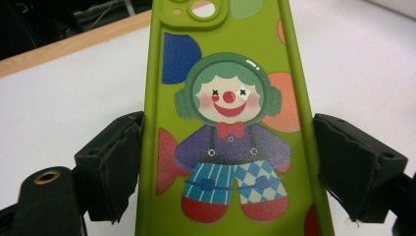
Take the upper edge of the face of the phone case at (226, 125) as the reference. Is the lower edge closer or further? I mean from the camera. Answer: Closer.
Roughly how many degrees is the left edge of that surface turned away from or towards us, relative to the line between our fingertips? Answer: Towards by 2 degrees.
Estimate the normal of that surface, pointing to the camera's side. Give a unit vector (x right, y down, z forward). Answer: [0.03, -0.31, -0.95]
